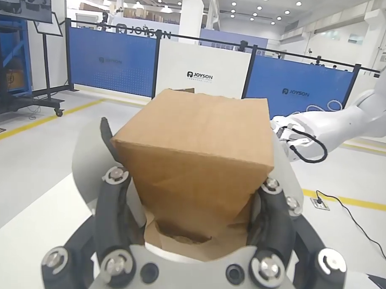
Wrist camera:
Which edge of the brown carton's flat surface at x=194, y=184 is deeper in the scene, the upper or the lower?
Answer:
lower
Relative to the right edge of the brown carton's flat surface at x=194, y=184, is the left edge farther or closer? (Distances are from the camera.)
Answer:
farther
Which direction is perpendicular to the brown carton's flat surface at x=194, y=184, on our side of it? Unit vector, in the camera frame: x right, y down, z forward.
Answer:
(-0.23, 0.58, -0.78)
